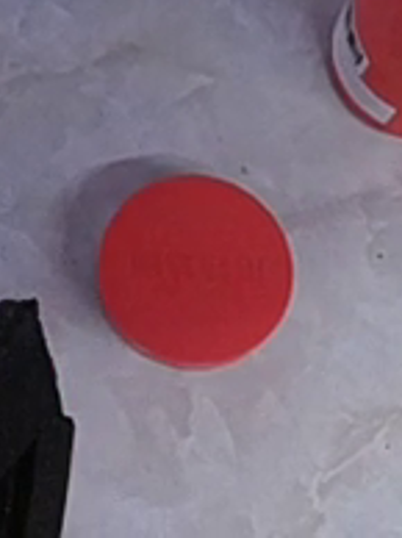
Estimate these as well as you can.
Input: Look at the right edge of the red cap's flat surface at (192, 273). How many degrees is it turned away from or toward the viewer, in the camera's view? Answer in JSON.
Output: {"direction": "away", "degrees": 7}
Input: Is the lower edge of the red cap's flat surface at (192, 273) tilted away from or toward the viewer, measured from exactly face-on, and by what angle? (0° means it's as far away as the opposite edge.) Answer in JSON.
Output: {"direction": "toward", "degrees": 9}
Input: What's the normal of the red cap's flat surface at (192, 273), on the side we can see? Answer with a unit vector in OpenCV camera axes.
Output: (0.13, -0.16, -0.98)
